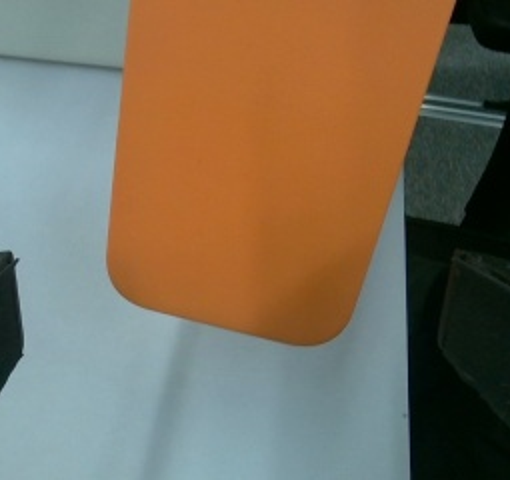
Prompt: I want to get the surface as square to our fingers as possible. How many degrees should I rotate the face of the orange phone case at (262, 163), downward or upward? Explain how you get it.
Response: Normal (right, down, forward): [-0.07, 0.35, -0.93]
Fingers: [-0.15, -0.30, 0.94]
Result: Turn it 4° upward

